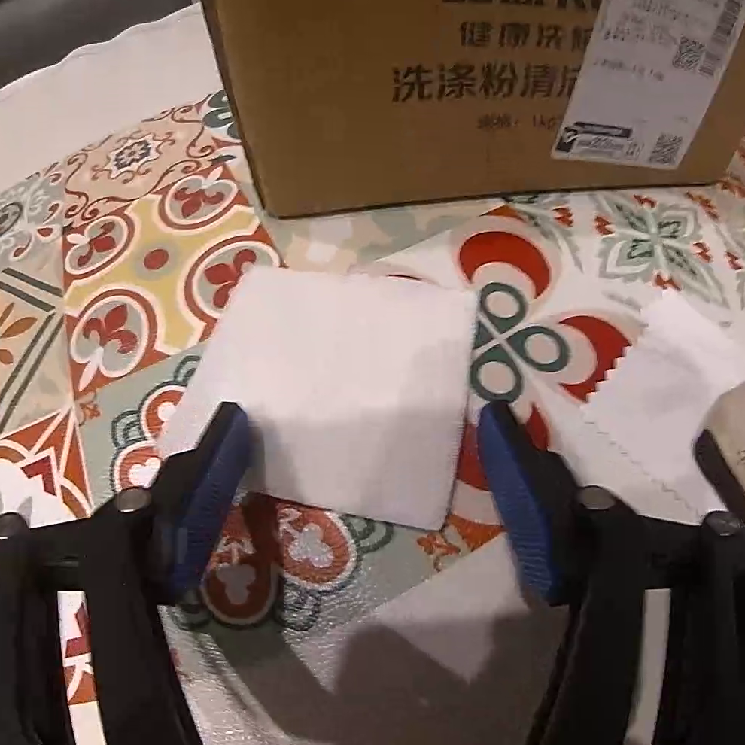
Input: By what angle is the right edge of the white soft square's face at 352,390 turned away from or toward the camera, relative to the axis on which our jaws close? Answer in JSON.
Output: {"direction": "toward", "degrees": 4}
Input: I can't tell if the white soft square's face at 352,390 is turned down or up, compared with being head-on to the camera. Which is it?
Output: Up
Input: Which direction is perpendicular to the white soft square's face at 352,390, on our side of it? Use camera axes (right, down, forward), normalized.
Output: (-0.04, -0.47, -0.88)
